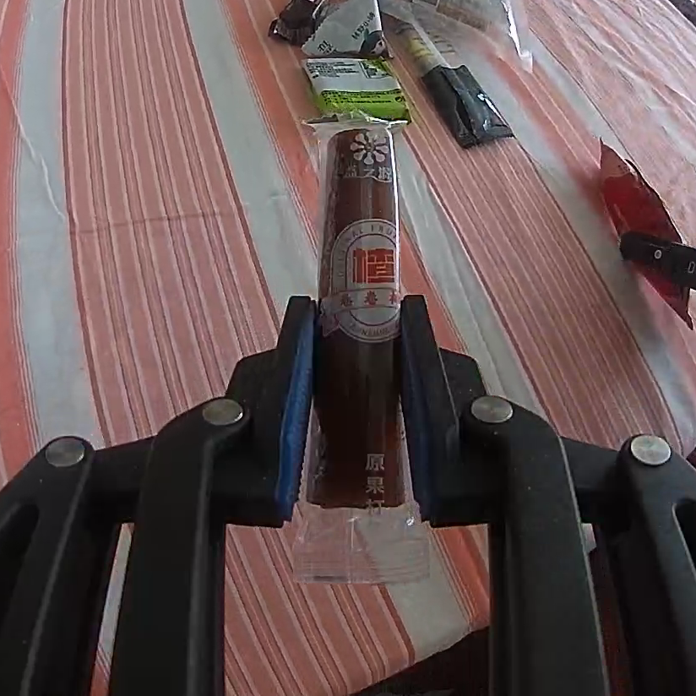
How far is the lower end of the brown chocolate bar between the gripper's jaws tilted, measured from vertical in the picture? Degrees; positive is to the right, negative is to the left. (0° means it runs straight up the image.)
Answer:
0
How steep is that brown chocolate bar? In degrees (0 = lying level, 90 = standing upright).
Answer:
6 degrees.
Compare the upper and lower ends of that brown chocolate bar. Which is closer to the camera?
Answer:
The lower end.
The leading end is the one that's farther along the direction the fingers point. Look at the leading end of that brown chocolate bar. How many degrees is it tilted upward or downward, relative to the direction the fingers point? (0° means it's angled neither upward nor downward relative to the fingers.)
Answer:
Upward by 42 degrees.
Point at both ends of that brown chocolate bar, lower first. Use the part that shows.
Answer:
(358, 507) and (361, 128)
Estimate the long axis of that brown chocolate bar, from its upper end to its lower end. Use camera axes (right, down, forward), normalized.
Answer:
(-0.02, 0.97, -0.24)
